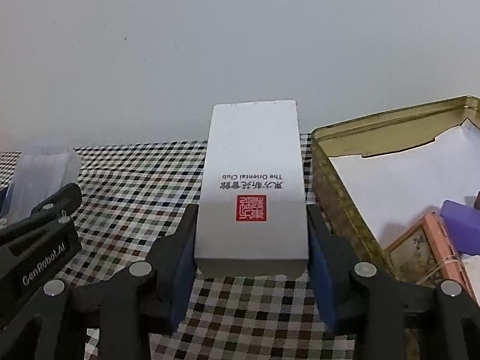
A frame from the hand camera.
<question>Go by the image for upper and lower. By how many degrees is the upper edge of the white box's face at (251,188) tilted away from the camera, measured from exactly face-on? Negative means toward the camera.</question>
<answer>33</answer>
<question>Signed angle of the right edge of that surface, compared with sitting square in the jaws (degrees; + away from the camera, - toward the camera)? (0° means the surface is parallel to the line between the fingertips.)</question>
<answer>-4</answer>
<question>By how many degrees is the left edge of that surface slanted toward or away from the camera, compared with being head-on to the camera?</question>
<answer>4° away.</answer>
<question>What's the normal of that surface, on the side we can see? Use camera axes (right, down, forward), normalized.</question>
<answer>(-0.09, -0.56, -0.82)</answer>
